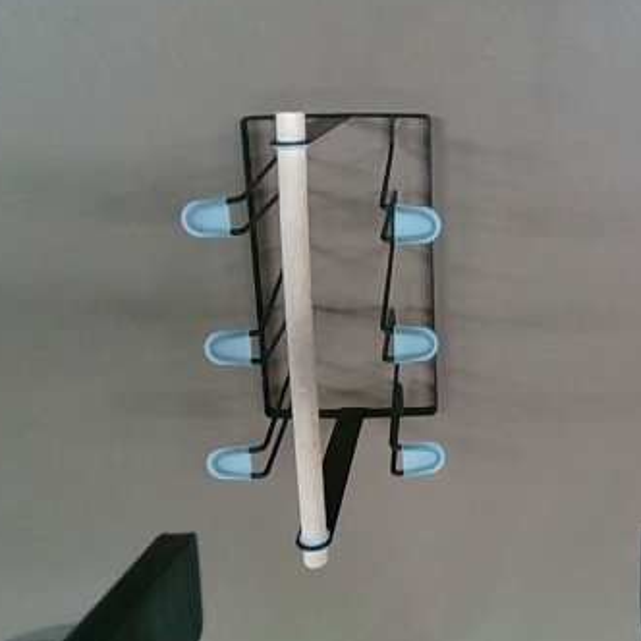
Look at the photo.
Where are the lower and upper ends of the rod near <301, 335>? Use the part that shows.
<316, 567> and <288, 112>

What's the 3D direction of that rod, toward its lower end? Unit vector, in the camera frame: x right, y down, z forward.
(0.06, 0.95, 0.30)

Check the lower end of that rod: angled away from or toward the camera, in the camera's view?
Away from the camera.

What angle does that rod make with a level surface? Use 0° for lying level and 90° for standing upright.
2 deg.

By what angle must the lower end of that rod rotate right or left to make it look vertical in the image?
Turn it 4 deg left.

